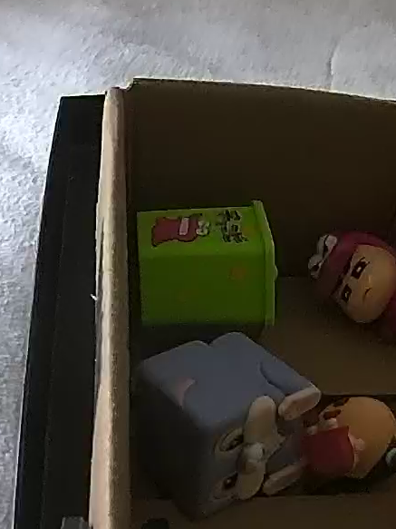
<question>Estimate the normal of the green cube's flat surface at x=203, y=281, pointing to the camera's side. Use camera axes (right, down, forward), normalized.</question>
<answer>[0.05, 0.22, -0.97]</answer>
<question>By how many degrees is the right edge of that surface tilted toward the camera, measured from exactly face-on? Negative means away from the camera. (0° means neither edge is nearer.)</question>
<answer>-3</answer>
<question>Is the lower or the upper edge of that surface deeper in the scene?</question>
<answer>lower</answer>
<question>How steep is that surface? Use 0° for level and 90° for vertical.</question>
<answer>58 degrees</answer>
